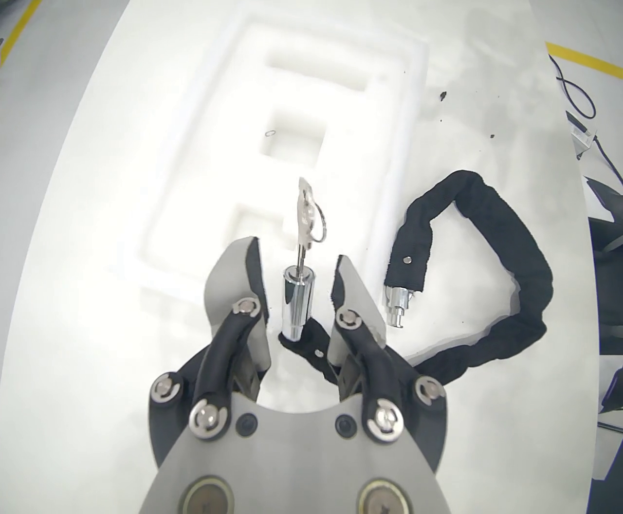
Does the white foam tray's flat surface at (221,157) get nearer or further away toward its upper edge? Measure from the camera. Further away
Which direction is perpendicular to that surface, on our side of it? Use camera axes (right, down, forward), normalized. [0.09, -0.20, -0.98]
